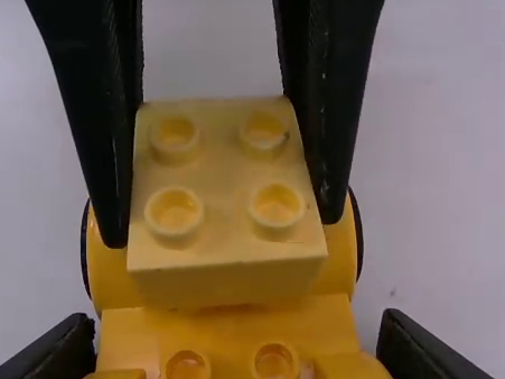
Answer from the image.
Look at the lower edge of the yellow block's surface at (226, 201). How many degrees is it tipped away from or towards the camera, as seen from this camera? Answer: 29° towards
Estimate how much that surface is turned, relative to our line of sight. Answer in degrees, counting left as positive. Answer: 3
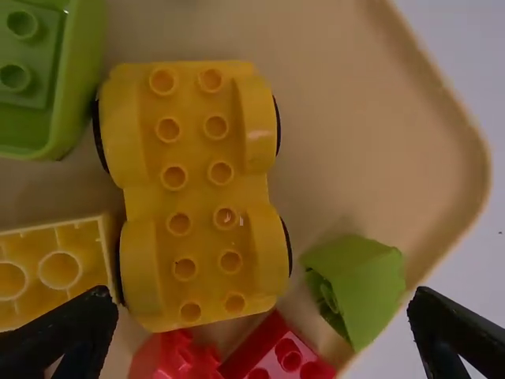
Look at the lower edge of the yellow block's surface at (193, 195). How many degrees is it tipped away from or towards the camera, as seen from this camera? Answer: 3° away
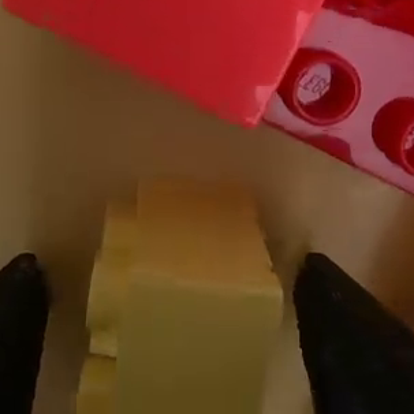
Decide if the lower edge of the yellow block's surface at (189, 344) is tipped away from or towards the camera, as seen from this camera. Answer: Away
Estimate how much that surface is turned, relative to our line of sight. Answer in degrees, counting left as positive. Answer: 3
